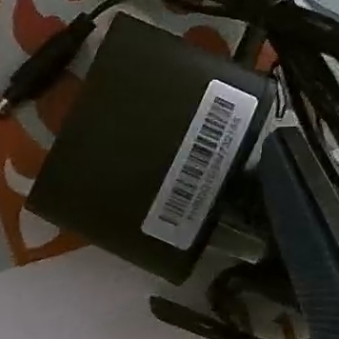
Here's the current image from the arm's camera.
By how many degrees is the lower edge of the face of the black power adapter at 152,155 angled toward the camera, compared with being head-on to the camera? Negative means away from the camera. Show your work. Normal (right, down, forward): x=0.03, y=0.08, z=-1.00
Result: -3
